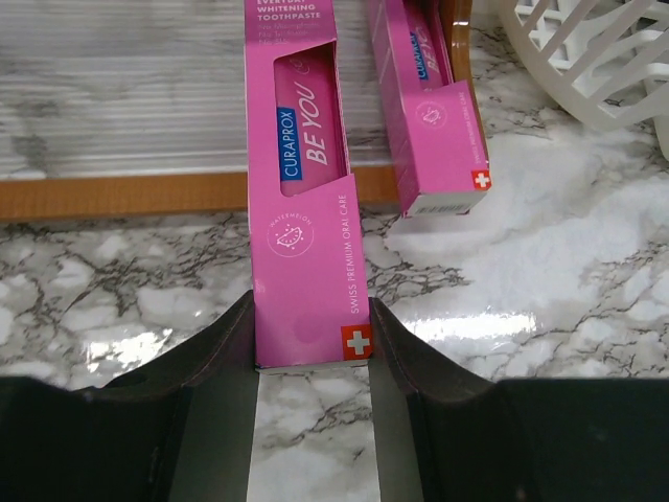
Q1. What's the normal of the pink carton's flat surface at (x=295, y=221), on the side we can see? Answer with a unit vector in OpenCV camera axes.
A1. x=0.01, y=-0.32, z=-0.95

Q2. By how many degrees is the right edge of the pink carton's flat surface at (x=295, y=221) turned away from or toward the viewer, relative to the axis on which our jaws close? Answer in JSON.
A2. {"direction": "away", "degrees": 1}

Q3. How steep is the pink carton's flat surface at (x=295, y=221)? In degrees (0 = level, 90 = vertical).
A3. 7°

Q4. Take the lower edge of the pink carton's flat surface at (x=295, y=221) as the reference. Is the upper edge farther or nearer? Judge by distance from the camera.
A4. farther

